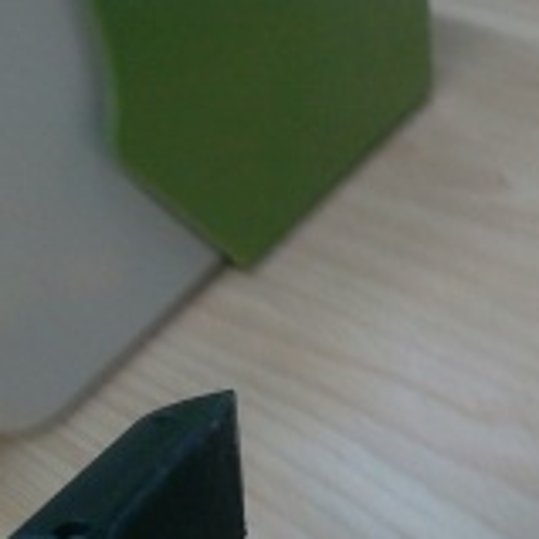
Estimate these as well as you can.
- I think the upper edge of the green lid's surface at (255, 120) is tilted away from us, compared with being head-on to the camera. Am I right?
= nope
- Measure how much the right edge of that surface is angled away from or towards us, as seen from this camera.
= 48 deg away
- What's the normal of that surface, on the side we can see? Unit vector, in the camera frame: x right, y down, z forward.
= x=0.74, y=0.33, z=-0.59
